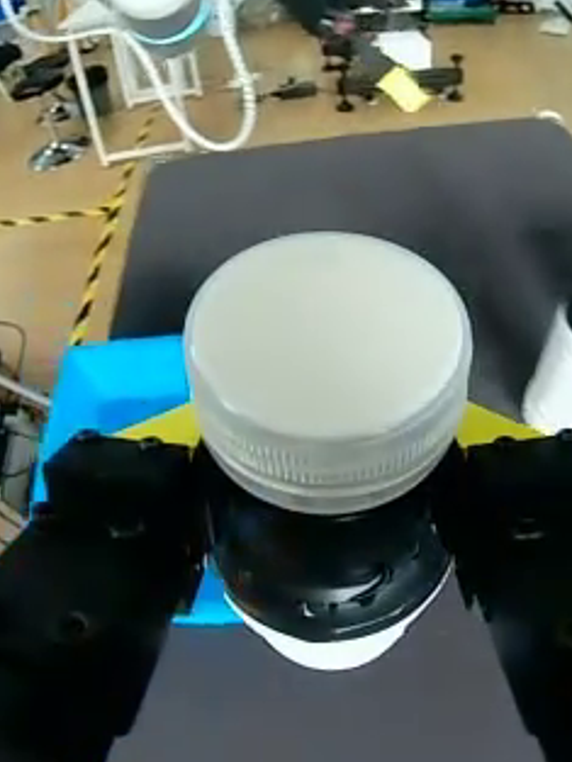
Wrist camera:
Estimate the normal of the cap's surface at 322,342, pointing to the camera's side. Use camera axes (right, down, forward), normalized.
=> x=-0.08, y=-0.44, z=-0.90
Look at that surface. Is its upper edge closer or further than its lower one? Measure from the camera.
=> further
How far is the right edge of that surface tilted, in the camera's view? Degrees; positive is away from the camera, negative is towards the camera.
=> -1
